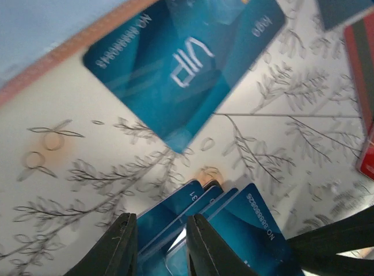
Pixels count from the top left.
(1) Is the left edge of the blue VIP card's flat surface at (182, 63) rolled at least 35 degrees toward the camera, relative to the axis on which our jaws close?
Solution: No
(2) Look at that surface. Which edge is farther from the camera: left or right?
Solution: Right
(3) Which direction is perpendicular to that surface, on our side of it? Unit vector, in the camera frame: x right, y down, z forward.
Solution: [0.46, 0.10, -0.88]
